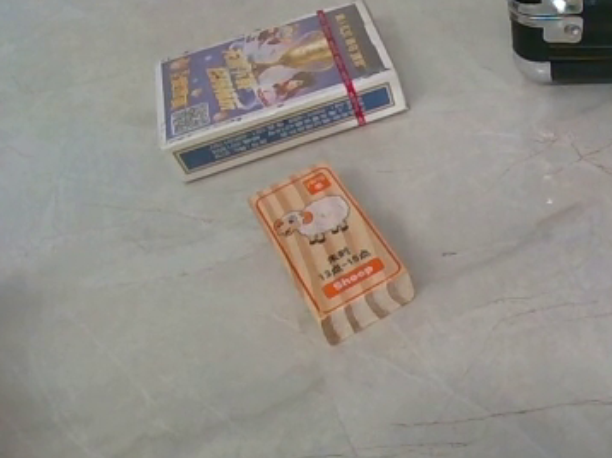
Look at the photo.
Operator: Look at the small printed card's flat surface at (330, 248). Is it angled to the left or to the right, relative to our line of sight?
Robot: left
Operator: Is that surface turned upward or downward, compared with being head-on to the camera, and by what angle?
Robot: up by 40 deg
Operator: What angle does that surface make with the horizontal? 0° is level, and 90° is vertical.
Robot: 3 deg
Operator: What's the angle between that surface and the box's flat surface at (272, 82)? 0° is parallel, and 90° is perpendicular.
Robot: 3 deg
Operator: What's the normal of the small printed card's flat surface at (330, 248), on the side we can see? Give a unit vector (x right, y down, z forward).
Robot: (-0.36, -0.63, -0.69)
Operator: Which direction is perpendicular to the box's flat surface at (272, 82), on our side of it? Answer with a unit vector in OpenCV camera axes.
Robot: (-0.31, -0.64, -0.70)
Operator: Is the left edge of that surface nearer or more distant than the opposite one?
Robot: more distant
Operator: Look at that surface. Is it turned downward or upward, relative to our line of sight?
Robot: up
